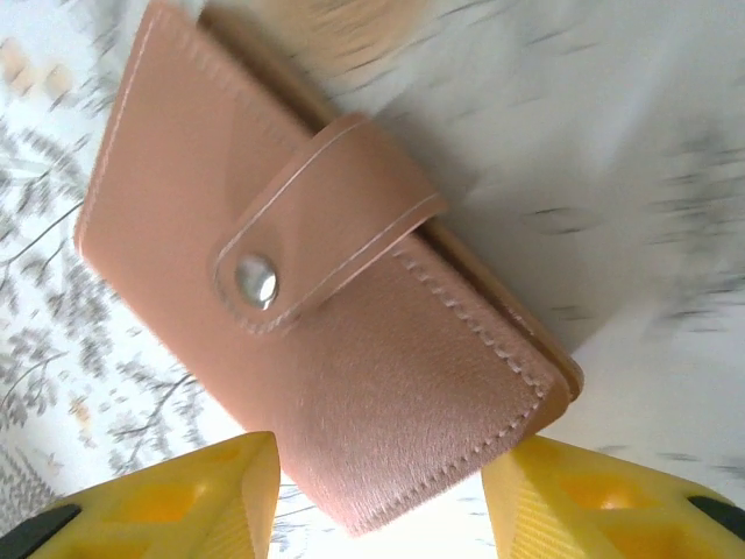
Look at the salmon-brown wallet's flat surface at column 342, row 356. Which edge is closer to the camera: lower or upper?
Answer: Upper
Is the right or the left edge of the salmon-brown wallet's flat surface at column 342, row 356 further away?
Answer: Left
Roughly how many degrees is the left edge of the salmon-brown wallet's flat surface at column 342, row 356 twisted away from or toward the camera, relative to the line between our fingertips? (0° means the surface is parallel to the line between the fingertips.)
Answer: Away by 26 degrees
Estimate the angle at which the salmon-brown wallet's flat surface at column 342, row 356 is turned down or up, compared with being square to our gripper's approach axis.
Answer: Up by 7 degrees
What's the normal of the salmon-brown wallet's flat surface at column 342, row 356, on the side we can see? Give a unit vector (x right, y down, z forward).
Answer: (-0.45, 0.29, -0.85)
